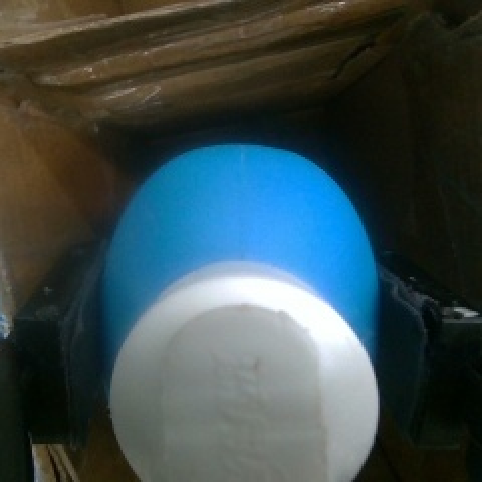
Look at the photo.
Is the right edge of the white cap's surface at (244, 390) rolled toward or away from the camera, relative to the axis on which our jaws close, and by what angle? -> toward by 6°
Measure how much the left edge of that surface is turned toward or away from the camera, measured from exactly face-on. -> toward by 1°
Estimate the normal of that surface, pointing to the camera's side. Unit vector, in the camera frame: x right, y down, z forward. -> (0.01, -0.07, -1.00)
